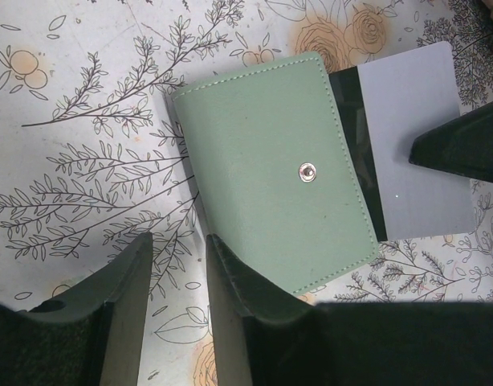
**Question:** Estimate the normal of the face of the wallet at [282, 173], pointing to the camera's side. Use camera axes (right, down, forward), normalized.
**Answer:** [0.42, -0.02, -0.91]

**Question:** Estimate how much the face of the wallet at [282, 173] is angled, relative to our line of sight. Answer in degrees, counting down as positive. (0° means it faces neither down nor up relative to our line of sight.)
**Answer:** -5

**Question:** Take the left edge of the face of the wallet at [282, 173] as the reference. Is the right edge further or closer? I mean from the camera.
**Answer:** further

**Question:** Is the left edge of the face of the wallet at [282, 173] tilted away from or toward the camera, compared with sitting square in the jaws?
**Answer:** toward

